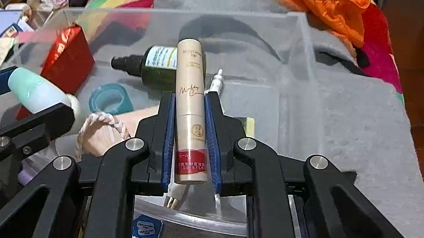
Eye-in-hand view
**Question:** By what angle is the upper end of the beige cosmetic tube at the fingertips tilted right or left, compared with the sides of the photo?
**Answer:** 0°

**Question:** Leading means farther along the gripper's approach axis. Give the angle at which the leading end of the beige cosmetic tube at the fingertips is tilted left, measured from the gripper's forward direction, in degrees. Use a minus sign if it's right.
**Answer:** 0

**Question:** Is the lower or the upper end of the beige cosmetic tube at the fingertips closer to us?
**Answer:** The lower end

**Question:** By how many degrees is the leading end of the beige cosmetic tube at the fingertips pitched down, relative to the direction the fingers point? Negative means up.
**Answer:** -35

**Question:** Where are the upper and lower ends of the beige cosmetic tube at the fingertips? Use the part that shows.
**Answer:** (190,39) and (191,184)

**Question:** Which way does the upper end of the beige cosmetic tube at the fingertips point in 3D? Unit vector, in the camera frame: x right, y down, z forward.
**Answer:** x=-0.05, y=-0.93, z=0.36

